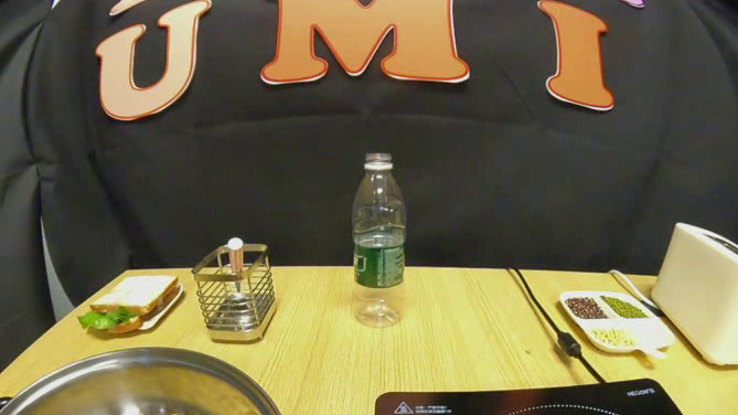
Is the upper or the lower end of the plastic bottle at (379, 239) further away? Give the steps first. Ends: upper (380, 153); lower (377, 326)
Axis, lower to upper (right, down, forward): [0.01, -1.00, -0.09]
Result: lower
